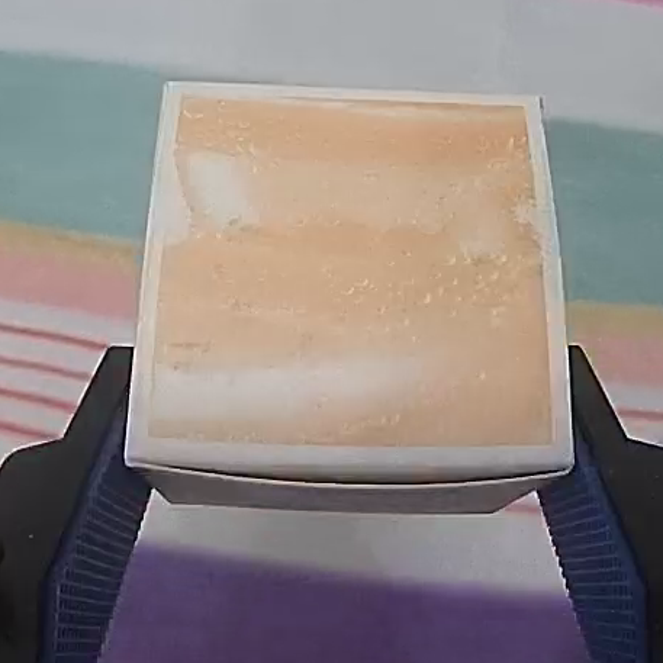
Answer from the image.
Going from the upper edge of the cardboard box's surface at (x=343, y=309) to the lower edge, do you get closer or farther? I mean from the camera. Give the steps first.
Normal (right, down, forward): [0.05, -0.28, -0.96]
Result: closer
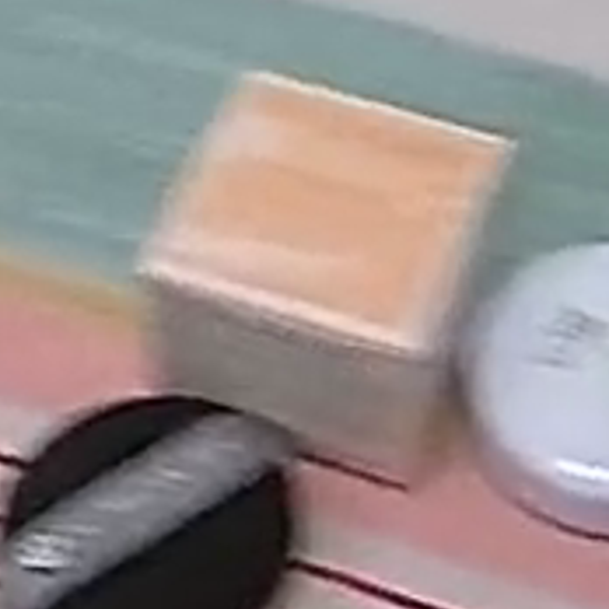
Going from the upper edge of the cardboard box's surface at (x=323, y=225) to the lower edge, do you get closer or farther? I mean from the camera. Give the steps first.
Normal (right, down, forward): [-0.04, -0.56, -0.83]
Result: closer
